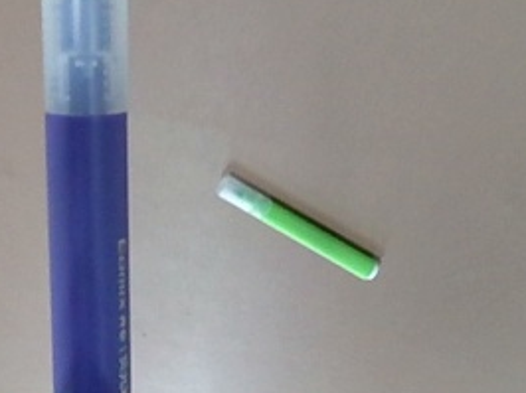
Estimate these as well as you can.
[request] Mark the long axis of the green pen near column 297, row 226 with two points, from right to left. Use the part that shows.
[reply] column 376, row 272 and column 220, row 182
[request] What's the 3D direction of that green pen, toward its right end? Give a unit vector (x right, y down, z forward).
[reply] (0.81, 0.47, 0.35)
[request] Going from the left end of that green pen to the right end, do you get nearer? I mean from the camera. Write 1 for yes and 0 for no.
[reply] 0
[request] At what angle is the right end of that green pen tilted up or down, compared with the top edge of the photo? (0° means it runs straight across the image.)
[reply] 30 degrees down
